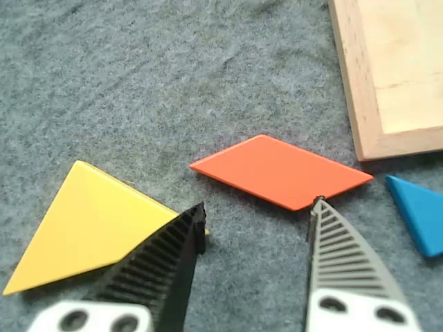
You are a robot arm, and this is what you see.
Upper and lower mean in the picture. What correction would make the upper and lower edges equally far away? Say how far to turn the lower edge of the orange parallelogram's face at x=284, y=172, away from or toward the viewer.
Turn it away from the viewer by 3 deg.

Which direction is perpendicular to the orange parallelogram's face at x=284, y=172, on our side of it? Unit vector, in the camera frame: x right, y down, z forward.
(-0.12, -0.08, -0.99)

